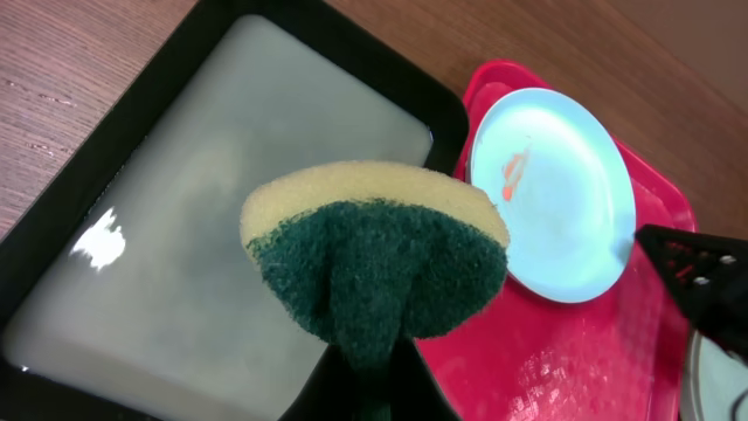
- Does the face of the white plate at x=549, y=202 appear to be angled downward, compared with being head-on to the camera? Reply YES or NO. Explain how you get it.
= Normal (right, down, forward): [0.35, -0.17, -0.92]
Result: NO
